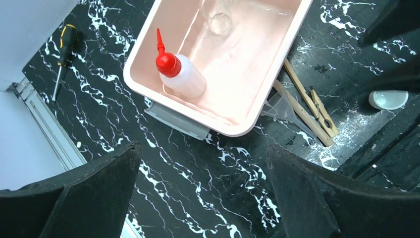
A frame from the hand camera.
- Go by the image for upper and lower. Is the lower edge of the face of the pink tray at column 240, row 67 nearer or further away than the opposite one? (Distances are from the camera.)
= Nearer.
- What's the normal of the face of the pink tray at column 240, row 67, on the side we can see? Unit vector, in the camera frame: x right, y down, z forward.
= x=-0.23, y=-0.13, z=-0.97
